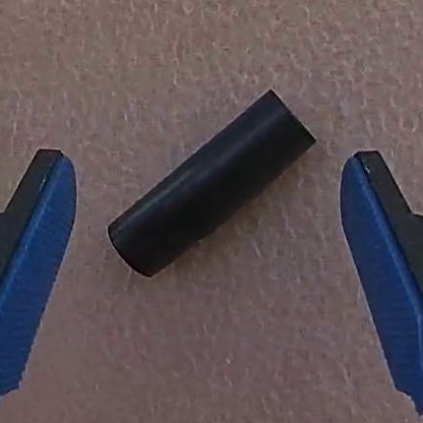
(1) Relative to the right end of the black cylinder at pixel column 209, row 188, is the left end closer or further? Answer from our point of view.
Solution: further
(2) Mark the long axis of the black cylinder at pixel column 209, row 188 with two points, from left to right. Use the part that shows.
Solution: column 125, row 261 and column 291, row 112
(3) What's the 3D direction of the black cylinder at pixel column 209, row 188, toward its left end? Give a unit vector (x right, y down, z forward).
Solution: [-0.73, 0.66, 0.19]
